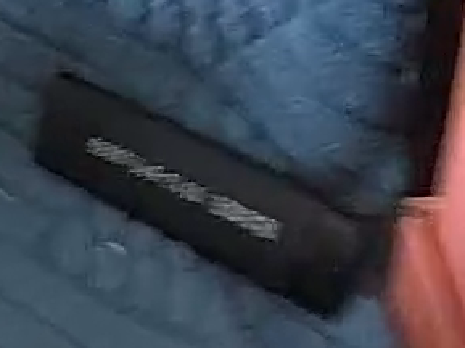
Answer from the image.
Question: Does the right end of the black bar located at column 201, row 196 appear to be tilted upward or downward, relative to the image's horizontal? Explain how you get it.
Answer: Ends: right column 363, row 285; left column 35, row 111
Result: Downward.

